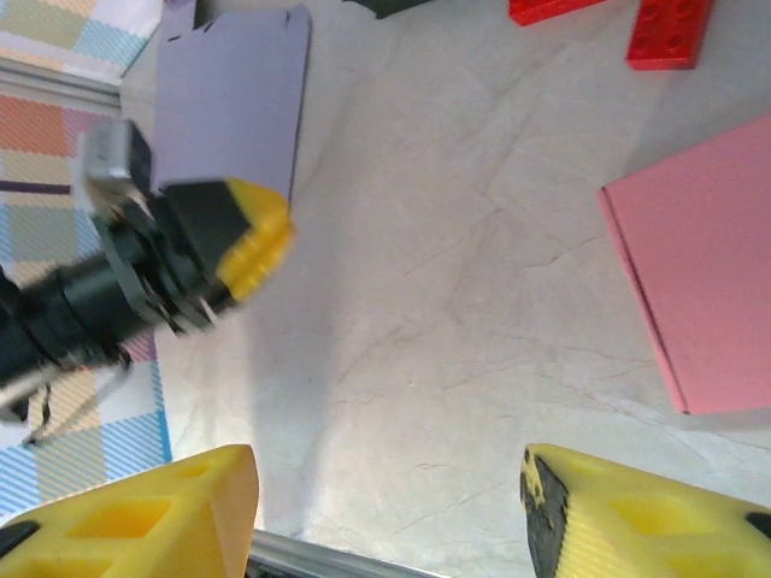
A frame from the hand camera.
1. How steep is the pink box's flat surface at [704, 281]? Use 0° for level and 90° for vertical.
3 degrees
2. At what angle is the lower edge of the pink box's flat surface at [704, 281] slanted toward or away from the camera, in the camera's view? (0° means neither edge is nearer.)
Away by 6 degrees
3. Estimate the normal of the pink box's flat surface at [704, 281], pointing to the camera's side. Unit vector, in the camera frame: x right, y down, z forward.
x=-0.64, y=0.11, z=-0.76
